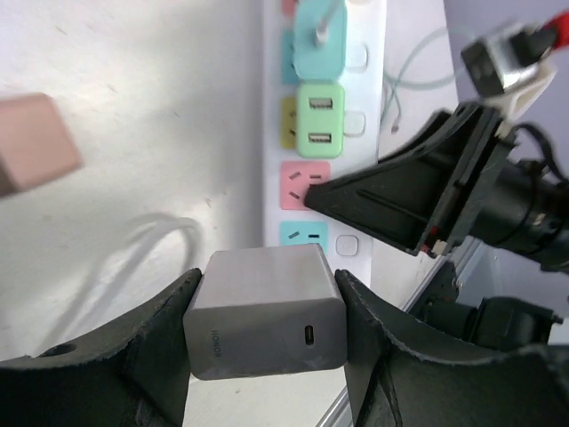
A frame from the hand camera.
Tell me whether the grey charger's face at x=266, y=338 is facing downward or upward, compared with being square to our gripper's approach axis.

Up

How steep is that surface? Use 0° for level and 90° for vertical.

39°

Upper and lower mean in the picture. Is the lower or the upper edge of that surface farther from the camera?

Lower

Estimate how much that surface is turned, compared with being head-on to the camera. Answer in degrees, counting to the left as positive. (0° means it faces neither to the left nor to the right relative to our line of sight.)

0

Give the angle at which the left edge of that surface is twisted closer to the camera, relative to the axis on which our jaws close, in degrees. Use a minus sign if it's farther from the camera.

3

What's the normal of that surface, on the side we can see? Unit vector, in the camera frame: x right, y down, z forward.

[0.04, 0.15, -0.99]

